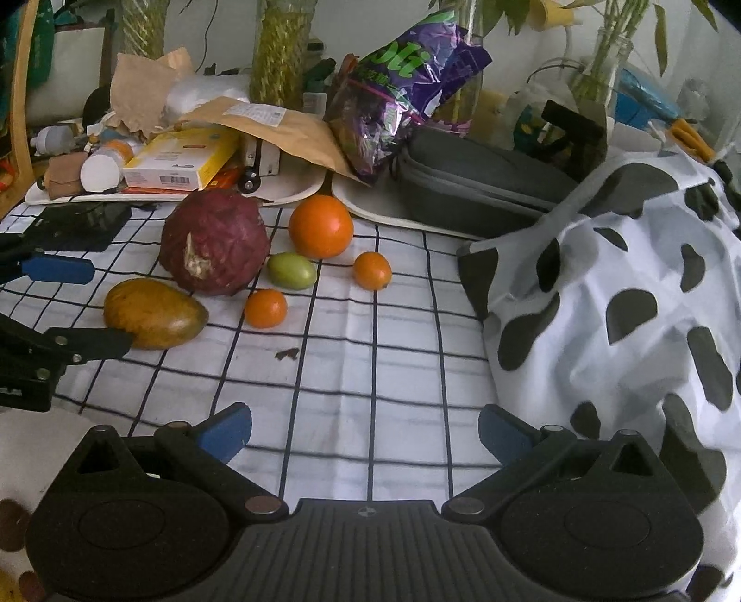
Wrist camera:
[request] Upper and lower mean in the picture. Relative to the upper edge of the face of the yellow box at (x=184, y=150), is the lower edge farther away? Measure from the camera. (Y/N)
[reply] N
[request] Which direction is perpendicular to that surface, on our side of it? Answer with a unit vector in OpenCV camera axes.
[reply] (0.16, -0.57, -0.80)
